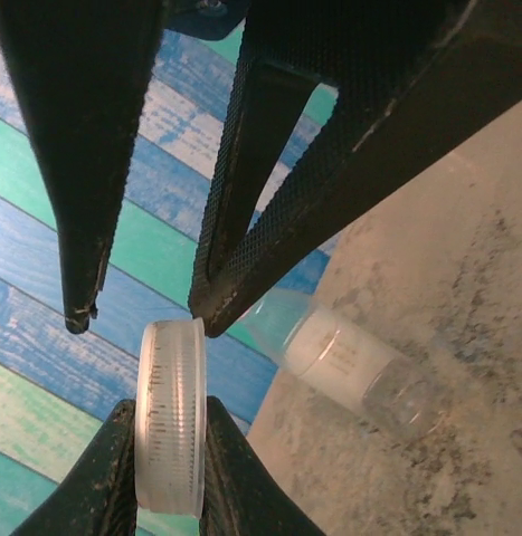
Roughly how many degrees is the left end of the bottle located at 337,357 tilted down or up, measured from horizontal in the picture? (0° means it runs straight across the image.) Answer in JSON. {"direction": "up", "degrees": 34}
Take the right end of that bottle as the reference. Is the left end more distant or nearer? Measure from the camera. nearer
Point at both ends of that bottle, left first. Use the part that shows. 253,300 and 436,424
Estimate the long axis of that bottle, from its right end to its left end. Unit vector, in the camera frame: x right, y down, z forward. [-0.78, -0.55, -0.29]
